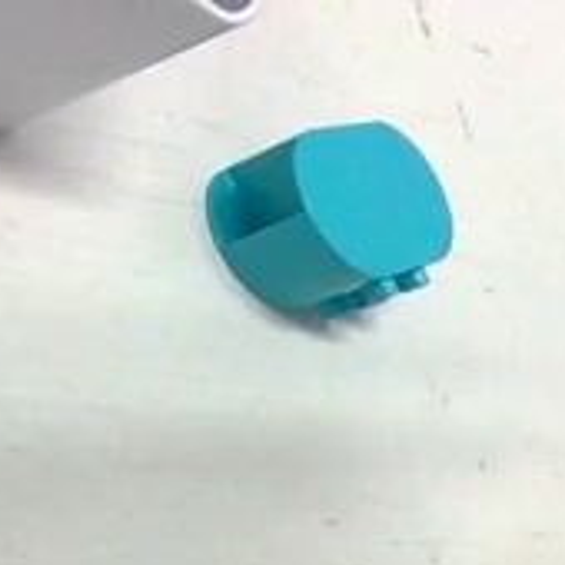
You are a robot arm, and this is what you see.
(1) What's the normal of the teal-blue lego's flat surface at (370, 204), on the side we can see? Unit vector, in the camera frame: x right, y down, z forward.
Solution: x=0.69, y=-0.33, z=-0.65
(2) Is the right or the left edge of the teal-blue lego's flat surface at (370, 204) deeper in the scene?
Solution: the right edge
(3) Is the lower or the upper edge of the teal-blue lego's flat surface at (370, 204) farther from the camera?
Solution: the upper edge
